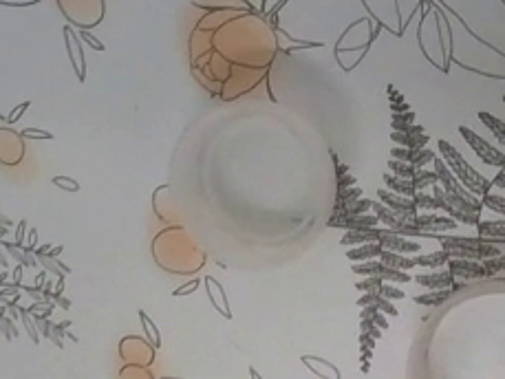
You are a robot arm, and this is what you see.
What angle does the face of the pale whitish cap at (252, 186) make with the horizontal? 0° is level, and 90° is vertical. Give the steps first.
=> Normal (right, down, forward): (-0.40, 0.21, -0.89)
Up: (-0.35, 0.22, -0.91)
Result: 3°
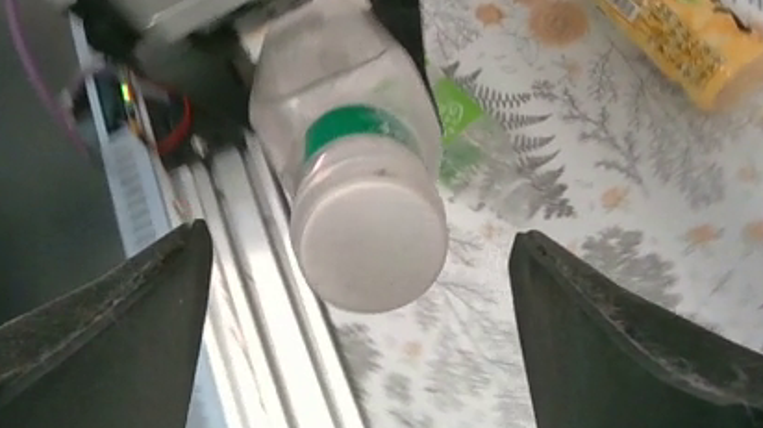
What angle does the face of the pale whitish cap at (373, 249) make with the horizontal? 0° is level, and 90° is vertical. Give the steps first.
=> Normal (right, down, forward): (0.12, 0.36, -0.92)
Up: (-0.18, -0.33, -0.93)
Result: 44°
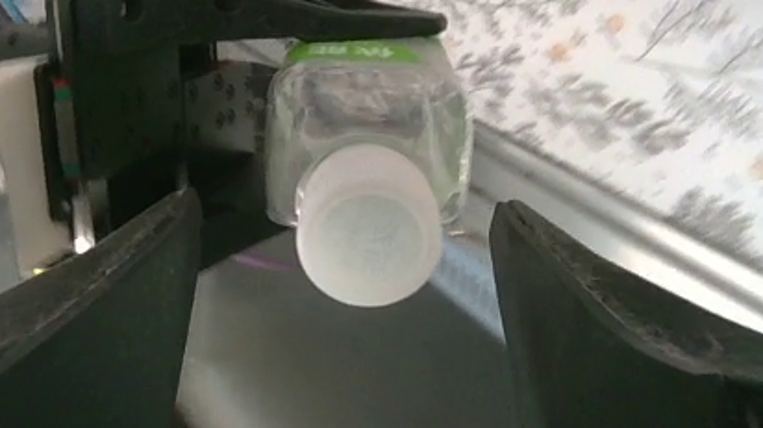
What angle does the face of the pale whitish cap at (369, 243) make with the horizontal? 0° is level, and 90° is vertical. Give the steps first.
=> Normal (right, down, forward): (-0.03, 0.41, -0.91)
Up: (-0.79, 0.17, -0.58)
Result: 51°
